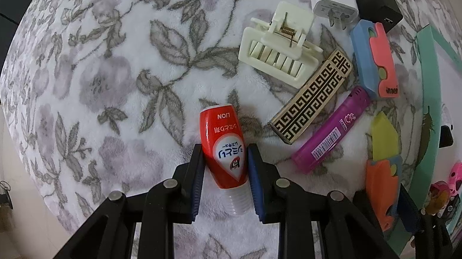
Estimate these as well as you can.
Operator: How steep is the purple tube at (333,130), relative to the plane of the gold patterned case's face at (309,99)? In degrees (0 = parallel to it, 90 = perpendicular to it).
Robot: 0°
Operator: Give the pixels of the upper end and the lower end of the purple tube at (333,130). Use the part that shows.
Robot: (365,90) and (298,167)
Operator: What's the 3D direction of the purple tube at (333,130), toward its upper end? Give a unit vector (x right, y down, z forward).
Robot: (0.76, -0.65, -0.04)
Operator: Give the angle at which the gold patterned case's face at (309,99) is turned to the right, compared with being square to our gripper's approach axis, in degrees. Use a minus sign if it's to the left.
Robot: -7
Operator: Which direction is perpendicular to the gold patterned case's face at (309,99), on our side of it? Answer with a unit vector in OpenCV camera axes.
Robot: (-0.06, 0.00, -1.00)
